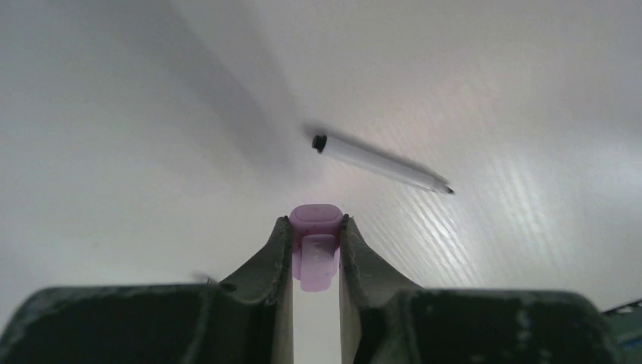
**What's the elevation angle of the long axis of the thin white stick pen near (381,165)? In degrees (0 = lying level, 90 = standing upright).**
2 deg

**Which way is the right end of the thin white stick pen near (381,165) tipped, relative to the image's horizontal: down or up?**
down

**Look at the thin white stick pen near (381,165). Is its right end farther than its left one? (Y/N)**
Y

